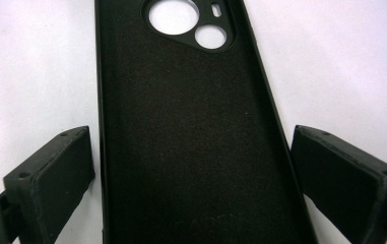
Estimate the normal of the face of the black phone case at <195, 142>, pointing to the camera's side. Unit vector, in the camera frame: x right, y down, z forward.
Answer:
(0.11, -0.31, -0.94)
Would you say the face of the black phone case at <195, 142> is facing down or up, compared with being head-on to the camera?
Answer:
up
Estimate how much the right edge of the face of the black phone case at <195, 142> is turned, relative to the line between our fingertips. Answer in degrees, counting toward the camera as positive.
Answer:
0
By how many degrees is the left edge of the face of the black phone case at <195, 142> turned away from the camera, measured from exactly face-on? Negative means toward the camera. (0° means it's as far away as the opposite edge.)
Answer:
-7
